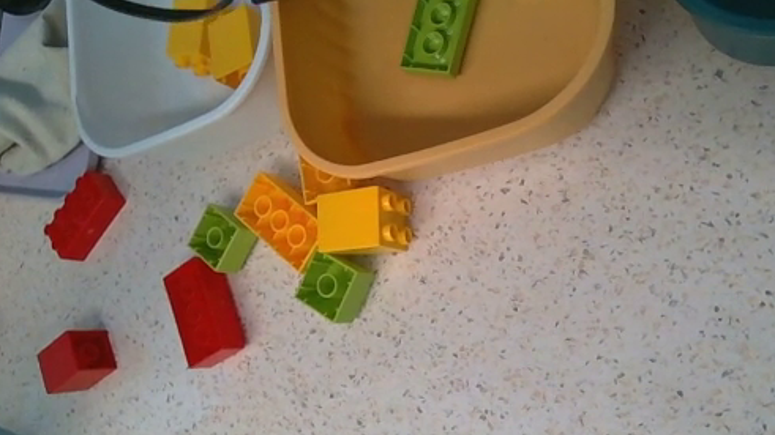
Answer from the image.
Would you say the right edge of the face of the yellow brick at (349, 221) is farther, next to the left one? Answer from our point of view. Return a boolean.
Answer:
False
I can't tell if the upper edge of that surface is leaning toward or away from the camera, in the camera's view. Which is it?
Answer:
Away
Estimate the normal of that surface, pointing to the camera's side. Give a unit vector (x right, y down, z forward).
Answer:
(-0.47, -0.15, -0.87)
